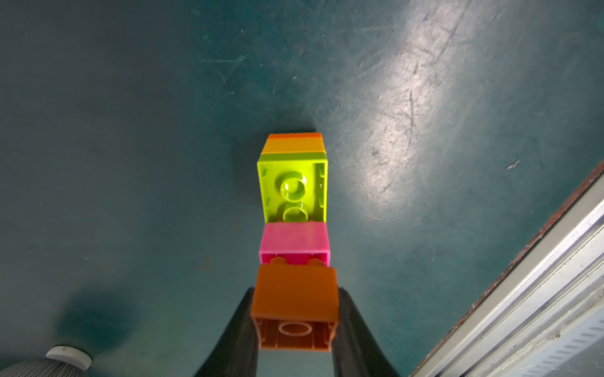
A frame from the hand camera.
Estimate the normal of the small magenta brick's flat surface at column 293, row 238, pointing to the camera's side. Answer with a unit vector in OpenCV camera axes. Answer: x=-0.01, y=-0.76, z=-0.64
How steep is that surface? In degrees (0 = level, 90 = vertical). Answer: 81°
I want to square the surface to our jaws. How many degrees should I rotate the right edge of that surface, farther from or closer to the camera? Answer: turn it farther from the camera by 1°
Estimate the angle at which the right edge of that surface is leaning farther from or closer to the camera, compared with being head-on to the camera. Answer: closer to the camera by 3°
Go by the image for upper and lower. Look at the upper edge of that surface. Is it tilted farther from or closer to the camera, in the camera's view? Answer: farther from the camera
